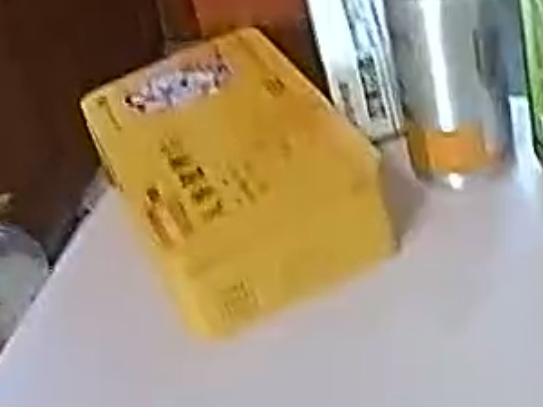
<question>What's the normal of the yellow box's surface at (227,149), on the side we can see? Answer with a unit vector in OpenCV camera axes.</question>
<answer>(-0.24, -0.80, -0.55)</answer>
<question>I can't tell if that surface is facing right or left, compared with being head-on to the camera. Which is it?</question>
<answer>Left</answer>
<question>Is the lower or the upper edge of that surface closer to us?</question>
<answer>The lower edge</answer>
